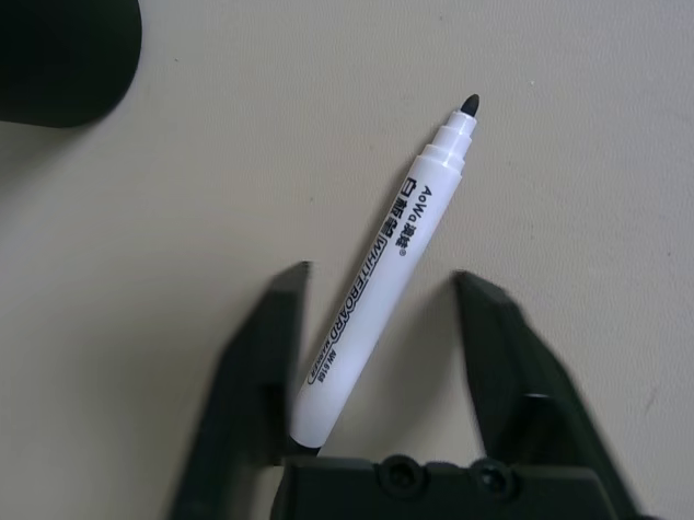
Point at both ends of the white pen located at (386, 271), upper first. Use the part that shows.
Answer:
(475, 95) and (298, 444)
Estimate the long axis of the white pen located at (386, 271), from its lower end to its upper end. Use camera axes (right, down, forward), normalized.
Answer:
[0.44, -0.89, -0.16]
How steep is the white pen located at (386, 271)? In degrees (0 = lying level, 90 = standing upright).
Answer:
3°
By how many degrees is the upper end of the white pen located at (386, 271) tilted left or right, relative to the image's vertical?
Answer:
right by 27°
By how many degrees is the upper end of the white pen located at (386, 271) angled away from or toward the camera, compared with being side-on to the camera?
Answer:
toward by 10°
